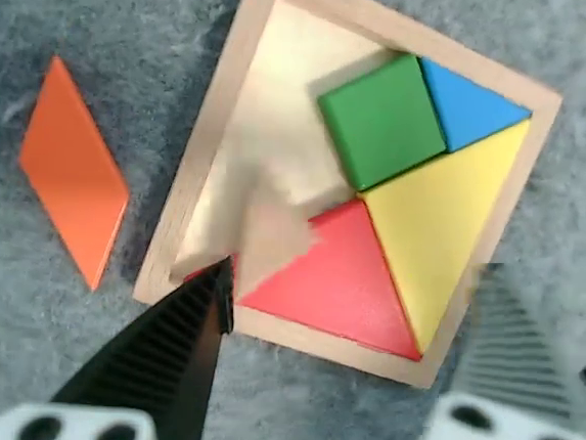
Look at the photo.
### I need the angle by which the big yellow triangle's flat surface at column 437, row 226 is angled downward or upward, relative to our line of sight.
11° down

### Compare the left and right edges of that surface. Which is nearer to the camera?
Left

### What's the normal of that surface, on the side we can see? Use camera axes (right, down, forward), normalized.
[0.21, 0.16, -0.96]

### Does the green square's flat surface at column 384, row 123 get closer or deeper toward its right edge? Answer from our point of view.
Deeper

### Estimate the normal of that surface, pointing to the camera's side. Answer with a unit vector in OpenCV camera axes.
[0.19, 0.14, -0.97]

